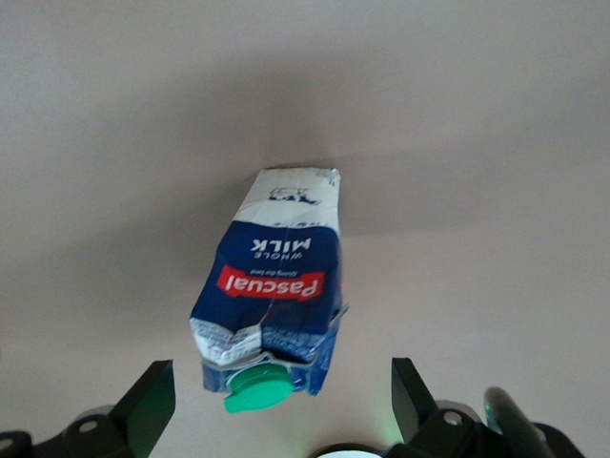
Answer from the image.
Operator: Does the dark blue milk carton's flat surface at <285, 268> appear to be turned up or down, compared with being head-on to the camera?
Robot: up
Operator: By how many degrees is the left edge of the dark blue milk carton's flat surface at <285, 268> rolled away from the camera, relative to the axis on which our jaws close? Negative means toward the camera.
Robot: 0
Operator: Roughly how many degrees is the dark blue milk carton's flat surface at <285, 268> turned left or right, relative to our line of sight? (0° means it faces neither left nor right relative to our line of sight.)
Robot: 4 degrees left
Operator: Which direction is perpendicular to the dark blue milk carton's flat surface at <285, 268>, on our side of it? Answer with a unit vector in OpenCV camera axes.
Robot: x=-0.01, y=-0.85, z=-0.53
